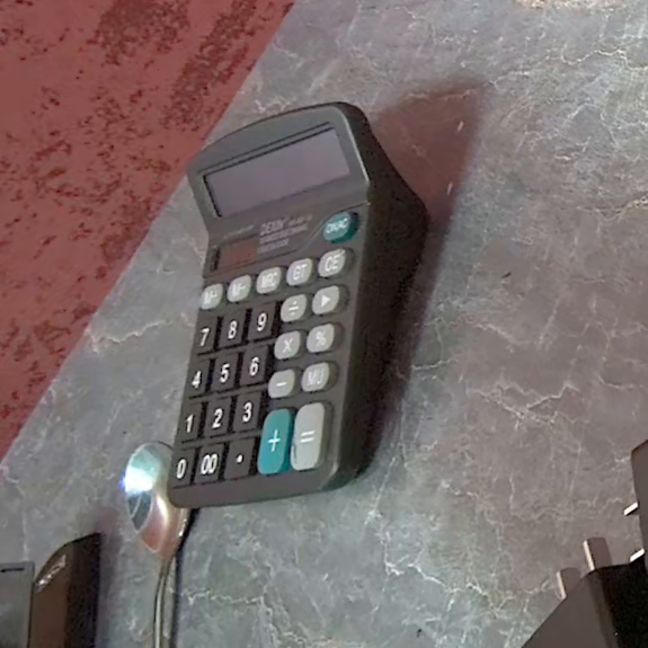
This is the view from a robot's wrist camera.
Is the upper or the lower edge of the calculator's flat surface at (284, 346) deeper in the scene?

upper

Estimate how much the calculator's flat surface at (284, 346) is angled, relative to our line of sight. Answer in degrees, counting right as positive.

-65

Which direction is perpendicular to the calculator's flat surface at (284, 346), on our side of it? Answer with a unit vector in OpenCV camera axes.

[-0.89, -0.11, -0.44]

